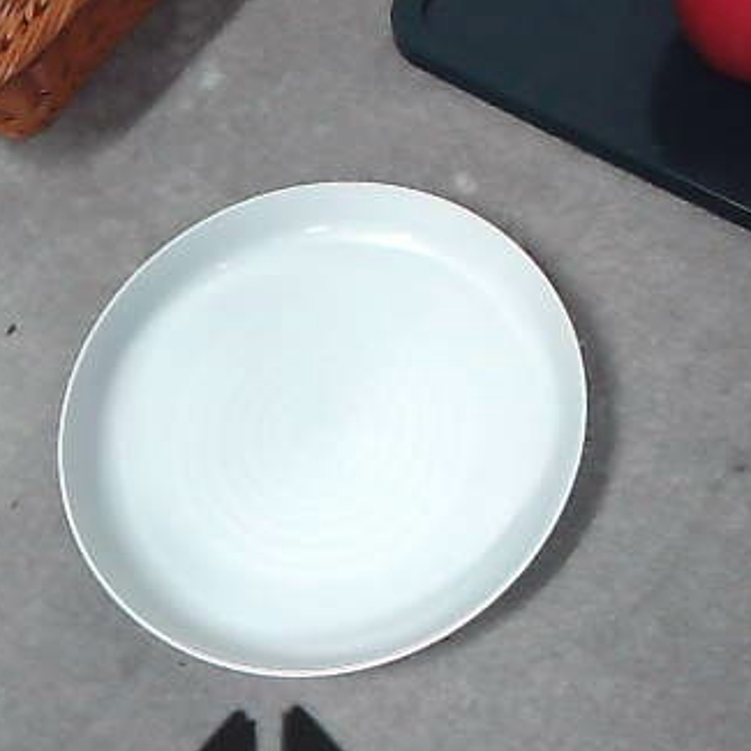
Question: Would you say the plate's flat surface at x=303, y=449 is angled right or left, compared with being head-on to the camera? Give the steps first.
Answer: Normal (right, down, forward): [-0.15, -0.43, -0.89]
Result: left

